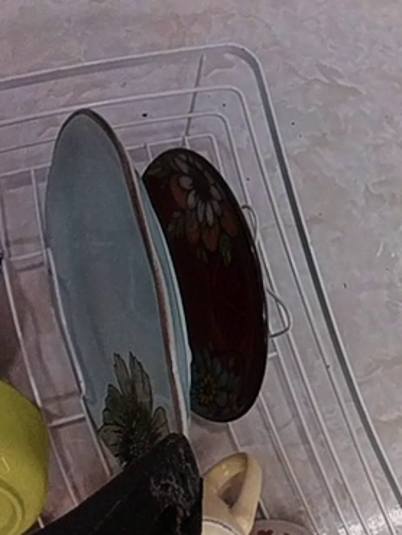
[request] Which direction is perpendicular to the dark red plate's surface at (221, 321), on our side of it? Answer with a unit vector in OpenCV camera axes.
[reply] x=-0.90, y=0.04, z=-0.43
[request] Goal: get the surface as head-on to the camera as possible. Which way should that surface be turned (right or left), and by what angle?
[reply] turn it 62° right
